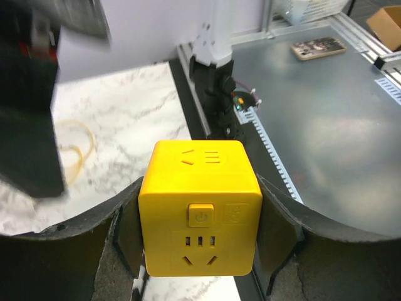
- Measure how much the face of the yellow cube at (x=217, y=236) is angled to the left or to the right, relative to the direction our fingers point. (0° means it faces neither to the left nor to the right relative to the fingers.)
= 3° right
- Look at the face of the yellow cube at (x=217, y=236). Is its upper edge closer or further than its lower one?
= closer
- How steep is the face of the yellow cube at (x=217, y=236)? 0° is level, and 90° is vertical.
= 59°
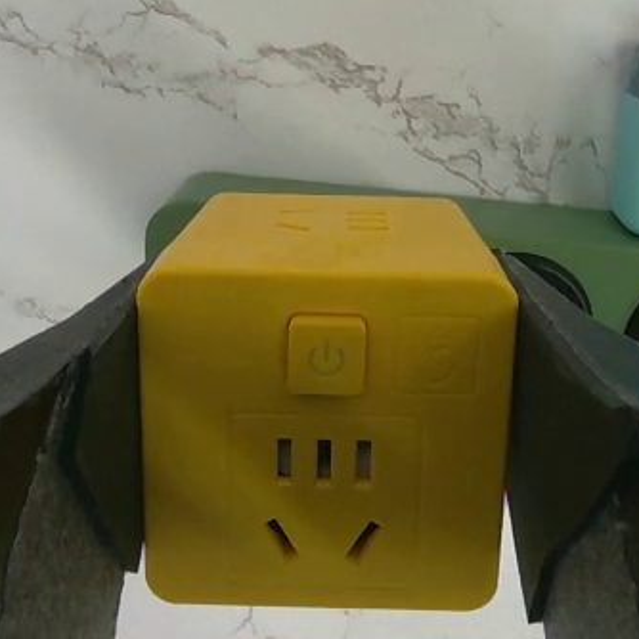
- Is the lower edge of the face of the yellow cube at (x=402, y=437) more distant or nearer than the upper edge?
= more distant
